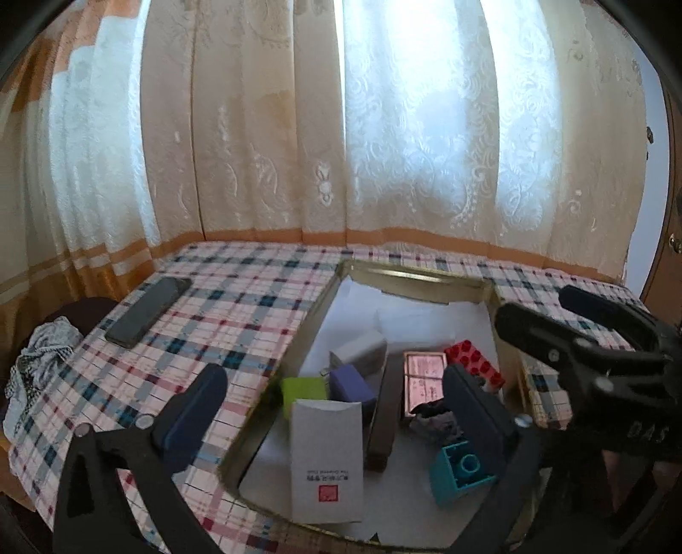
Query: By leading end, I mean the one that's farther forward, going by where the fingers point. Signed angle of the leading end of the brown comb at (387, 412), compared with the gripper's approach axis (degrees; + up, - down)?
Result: 15
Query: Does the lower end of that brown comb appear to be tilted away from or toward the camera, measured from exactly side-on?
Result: Toward the camera
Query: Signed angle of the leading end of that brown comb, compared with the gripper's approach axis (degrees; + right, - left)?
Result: 18
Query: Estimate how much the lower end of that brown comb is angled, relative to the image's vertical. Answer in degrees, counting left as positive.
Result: 11
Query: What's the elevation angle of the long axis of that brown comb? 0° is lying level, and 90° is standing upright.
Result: 3 degrees
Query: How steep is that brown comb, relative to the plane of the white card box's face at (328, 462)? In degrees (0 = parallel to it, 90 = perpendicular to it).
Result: 28 degrees
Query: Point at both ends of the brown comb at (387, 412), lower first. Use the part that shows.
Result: (374, 471) and (398, 351)
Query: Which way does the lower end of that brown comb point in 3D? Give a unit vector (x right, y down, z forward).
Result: [-0.27, 0.44, -0.86]
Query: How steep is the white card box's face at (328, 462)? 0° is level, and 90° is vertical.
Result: 30 degrees
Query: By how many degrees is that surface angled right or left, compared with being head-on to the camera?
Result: 6 degrees right
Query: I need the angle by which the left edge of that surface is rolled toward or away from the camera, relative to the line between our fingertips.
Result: 6 degrees toward the camera
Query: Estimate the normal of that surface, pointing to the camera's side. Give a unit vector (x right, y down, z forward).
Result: [0.15, -0.51, -0.85]
